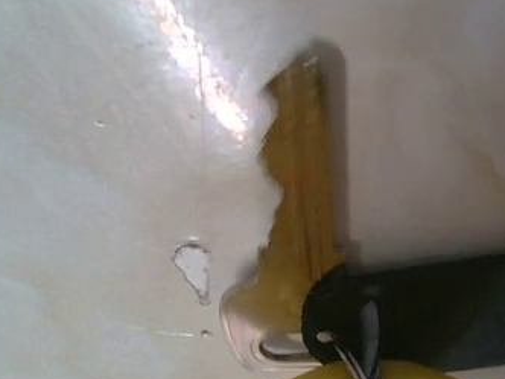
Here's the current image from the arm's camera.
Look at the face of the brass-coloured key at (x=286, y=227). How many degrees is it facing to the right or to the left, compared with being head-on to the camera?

17° left.

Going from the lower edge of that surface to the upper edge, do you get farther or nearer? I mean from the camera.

Nearer.

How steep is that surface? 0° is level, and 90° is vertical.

3°.

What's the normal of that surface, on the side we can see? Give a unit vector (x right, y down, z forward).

(-0.28, 0.56, -0.78)

